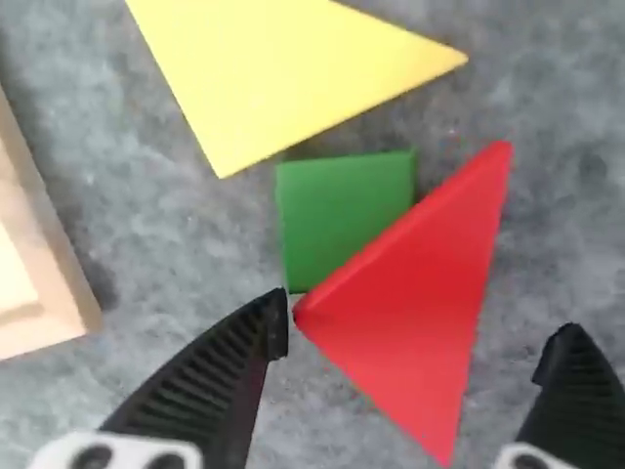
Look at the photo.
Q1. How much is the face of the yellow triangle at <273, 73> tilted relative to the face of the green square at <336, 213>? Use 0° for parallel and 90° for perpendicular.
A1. 1 deg

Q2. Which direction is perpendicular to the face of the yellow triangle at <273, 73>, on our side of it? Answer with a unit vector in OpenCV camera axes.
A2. [-0.06, 0.22, -0.97]

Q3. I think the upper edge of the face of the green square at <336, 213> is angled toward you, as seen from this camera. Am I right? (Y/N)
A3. Y

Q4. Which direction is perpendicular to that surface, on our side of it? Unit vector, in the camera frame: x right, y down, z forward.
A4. [-0.04, 0.23, -0.97]

